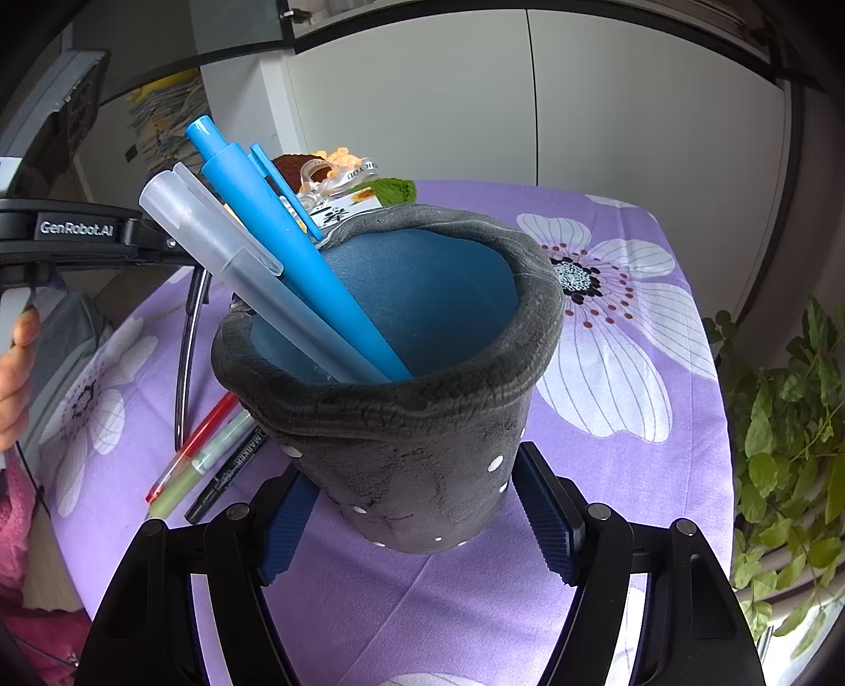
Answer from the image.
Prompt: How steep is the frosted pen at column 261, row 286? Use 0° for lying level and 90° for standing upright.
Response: 65°

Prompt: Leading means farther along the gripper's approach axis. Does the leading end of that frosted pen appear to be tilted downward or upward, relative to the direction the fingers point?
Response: down

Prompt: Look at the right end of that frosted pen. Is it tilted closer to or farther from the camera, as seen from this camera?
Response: farther

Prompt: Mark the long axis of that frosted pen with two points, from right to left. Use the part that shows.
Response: column 376, row 393 and column 155, row 175

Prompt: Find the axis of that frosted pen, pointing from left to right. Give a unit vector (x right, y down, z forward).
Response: [0.53, 0.63, 0.57]

